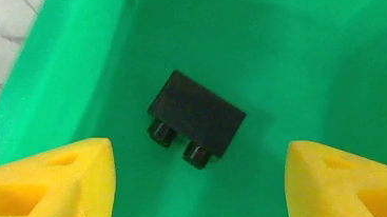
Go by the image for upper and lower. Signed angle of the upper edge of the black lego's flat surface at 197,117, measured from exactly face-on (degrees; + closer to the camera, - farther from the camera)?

-7

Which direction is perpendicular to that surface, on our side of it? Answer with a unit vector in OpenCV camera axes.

(0.03, -0.15, -0.99)

